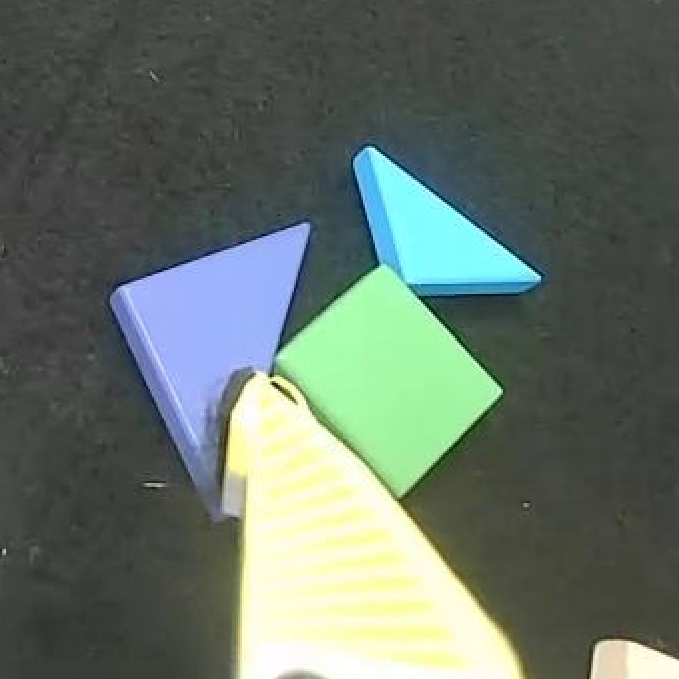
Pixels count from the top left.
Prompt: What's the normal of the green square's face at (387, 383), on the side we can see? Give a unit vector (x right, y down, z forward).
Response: [0.47, -0.30, -0.83]

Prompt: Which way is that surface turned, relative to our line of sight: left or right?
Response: right

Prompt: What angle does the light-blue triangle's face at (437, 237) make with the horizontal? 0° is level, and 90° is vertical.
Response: 1°

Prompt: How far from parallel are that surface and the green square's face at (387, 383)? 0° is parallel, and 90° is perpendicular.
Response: 1°

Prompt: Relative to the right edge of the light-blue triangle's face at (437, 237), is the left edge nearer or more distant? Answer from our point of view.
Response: nearer

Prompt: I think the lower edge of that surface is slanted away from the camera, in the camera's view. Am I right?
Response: no

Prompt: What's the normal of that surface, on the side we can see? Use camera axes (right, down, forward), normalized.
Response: [0.45, -0.30, -0.84]

